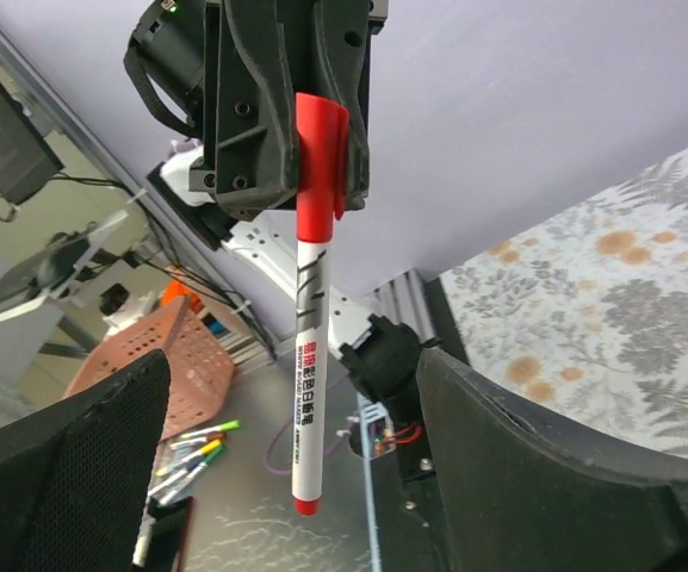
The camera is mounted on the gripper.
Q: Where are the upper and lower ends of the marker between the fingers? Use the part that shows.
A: (x=322, y=94) and (x=305, y=515)
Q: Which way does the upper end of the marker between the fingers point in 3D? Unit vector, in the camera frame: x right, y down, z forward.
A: [0.06, -0.96, -0.29]
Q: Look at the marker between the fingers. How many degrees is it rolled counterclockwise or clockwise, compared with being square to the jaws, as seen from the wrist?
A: 3 degrees clockwise
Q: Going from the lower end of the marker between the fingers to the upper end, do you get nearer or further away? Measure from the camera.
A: nearer
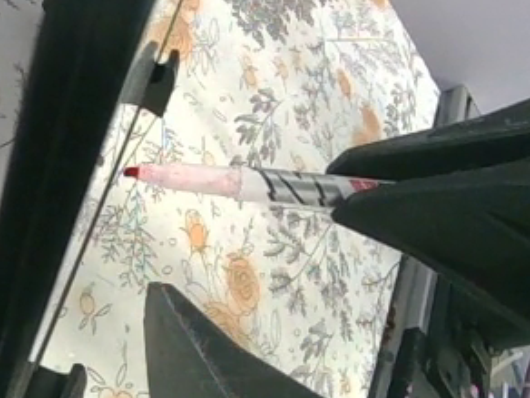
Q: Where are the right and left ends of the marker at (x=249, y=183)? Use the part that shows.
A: (x=382, y=196) and (x=124, y=172)
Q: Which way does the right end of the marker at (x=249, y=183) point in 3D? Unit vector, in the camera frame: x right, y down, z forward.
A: [0.98, 0.10, 0.18]
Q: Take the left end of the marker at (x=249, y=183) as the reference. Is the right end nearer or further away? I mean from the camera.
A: further away
